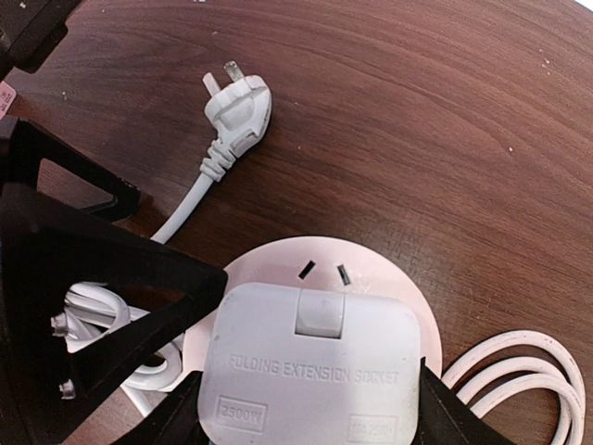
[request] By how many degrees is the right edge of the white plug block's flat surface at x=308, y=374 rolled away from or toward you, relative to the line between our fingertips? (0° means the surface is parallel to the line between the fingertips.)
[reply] 1° away
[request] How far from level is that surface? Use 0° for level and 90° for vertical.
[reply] 21°
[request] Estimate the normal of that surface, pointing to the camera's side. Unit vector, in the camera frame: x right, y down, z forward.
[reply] (-0.02, -0.57, -0.82)
